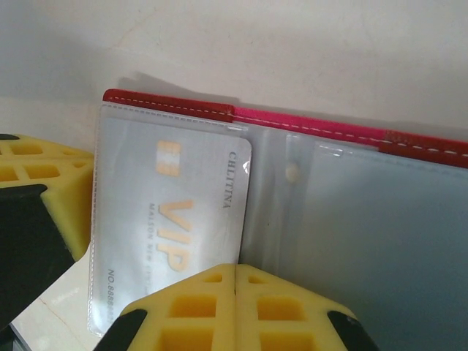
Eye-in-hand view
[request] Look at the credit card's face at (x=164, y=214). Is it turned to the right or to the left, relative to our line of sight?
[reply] To the left.
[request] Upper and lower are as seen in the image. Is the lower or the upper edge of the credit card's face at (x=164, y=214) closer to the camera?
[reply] The upper edge.
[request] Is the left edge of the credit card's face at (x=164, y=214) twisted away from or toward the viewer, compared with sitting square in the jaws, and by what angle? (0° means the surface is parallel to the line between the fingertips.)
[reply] 16 deg away from the viewer.
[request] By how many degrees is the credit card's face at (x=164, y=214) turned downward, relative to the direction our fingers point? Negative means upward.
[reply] -18
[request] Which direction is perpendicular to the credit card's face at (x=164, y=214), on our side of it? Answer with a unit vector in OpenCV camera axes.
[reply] (-0.28, 0.15, -0.95)
